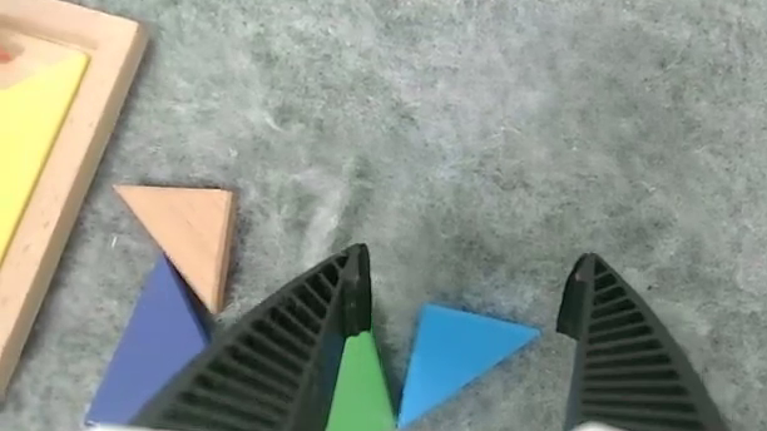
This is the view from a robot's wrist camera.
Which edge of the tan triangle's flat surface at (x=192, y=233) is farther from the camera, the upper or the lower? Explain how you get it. Normal (right, down, forward): (-0.01, -0.19, -0.98)
Result: Upper.
